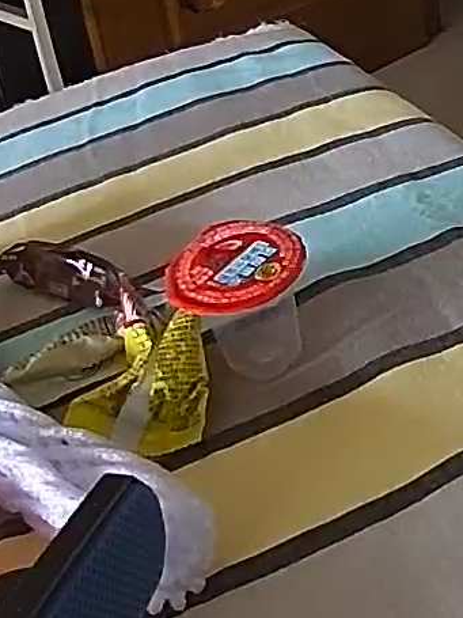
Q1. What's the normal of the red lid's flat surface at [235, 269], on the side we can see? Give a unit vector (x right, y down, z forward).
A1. (-0.26, -0.75, -0.61)

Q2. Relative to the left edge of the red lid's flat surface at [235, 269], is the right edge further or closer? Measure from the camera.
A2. Closer.

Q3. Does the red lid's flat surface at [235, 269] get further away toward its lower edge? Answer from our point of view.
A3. No.

